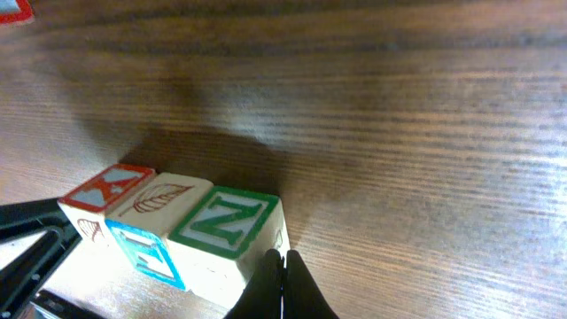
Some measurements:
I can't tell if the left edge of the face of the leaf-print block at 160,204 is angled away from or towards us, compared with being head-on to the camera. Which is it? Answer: away
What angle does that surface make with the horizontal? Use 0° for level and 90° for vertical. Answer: 89 degrees
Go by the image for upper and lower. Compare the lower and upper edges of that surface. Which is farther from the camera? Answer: upper
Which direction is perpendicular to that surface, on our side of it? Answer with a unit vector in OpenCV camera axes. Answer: x=-0.14, y=-0.83, z=-0.53
